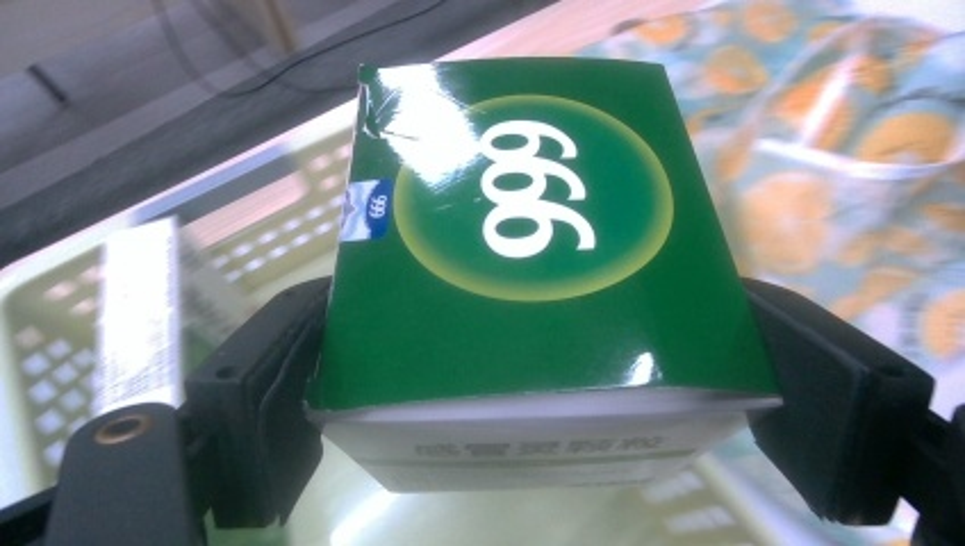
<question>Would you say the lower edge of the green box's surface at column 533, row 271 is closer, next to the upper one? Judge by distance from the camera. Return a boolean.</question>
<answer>true</answer>
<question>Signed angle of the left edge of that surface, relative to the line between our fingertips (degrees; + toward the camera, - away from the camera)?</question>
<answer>-1</answer>
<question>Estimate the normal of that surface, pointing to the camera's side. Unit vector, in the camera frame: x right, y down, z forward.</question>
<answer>x=-0.02, y=-0.49, z=-0.87</answer>
